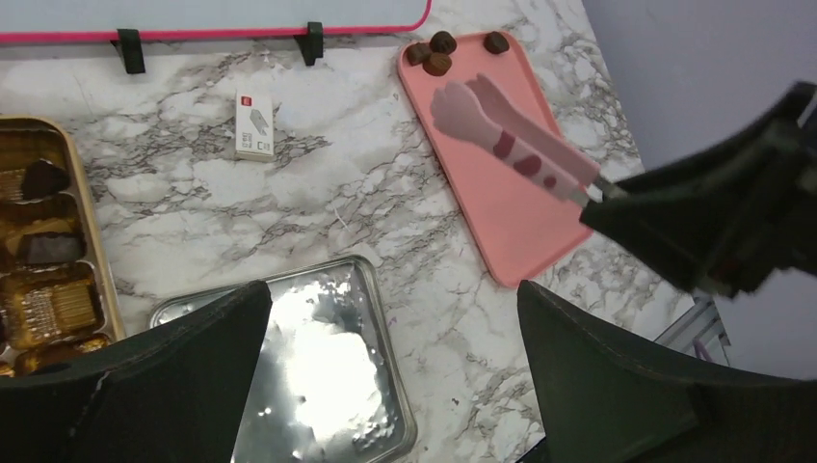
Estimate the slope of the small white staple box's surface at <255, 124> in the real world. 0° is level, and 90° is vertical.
1°
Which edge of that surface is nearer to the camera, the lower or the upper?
lower
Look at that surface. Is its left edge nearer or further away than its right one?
nearer
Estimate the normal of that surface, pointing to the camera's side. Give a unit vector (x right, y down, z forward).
(0.52, -0.21, -0.83)
